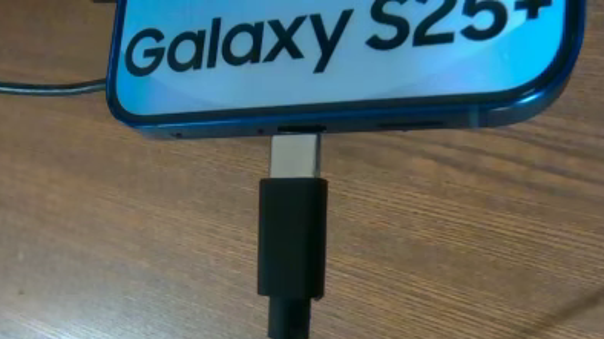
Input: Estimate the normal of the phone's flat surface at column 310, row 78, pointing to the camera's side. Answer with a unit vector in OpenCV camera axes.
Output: (-0.33, -0.26, -0.91)
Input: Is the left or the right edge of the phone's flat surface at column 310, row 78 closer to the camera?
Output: Right.
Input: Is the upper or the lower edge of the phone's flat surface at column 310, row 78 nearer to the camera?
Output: Lower.
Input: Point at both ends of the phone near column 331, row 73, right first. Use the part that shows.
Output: column 575, row 72 and column 104, row 75
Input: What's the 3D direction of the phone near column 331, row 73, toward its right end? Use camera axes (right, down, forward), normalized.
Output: (0.93, 0.06, -0.35)
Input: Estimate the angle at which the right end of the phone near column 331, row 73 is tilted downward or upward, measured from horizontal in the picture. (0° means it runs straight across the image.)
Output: 0 deg.
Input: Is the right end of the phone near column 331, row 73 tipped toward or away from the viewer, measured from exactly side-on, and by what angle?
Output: Toward by 21 deg.
